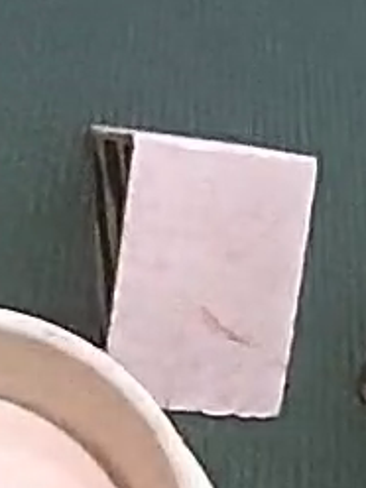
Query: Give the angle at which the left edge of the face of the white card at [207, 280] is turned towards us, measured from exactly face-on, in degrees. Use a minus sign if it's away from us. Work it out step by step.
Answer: Normal (right, down, forward): [0.24, 0.12, -0.96]
Result: 15
